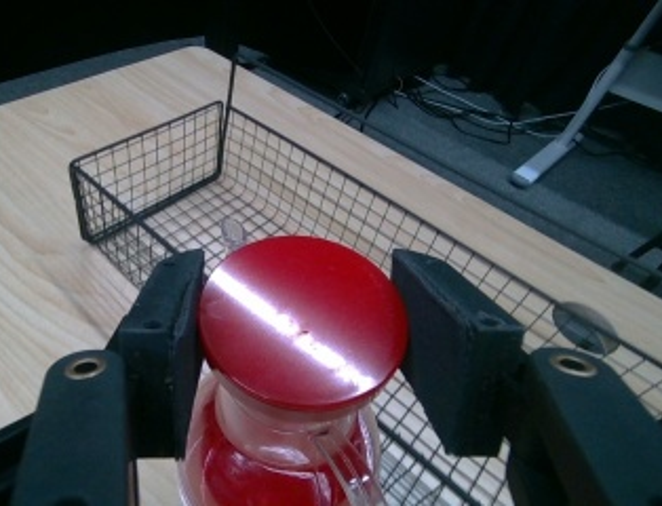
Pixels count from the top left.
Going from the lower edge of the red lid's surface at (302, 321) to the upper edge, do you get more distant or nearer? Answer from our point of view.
more distant
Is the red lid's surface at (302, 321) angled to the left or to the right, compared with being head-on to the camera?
right
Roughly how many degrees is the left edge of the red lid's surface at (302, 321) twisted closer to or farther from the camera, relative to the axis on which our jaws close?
closer by 2 degrees
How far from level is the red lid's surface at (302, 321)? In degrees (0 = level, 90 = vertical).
4 degrees
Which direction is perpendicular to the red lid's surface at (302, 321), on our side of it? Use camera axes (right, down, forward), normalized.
x=0.16, y=-0.66, z=-0.73
